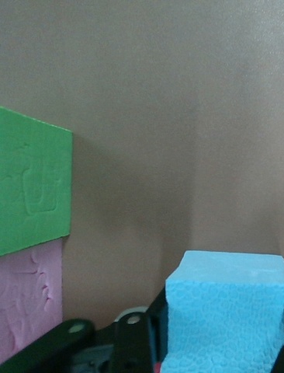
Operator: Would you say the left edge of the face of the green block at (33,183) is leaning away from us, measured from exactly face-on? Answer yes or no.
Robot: no
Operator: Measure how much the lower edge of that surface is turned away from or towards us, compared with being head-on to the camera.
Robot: away from us by 2 deg
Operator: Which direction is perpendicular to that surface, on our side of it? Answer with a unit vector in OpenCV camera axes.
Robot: (0.96, 0.03, -0.28)
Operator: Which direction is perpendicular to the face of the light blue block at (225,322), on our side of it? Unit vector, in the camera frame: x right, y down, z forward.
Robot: (-0.29, 0.07, -0.96)
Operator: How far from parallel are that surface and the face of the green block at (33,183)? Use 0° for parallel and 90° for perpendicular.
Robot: 90 deg
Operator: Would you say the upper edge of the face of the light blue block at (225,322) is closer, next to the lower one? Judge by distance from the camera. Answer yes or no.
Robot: yes
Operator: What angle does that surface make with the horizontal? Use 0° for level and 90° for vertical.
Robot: 5 deg
